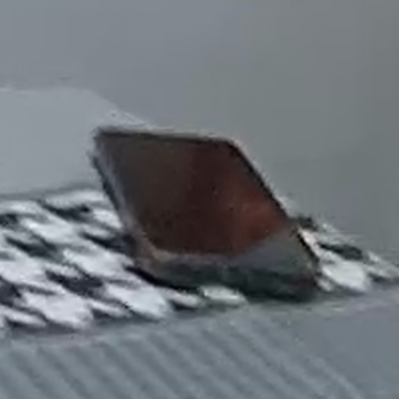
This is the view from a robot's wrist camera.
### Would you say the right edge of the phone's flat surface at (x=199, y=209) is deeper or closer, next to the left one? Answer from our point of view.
Deeper.

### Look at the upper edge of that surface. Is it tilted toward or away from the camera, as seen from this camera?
Away.

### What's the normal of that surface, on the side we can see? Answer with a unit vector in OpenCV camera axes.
(0.15, -0.93, -0.33)

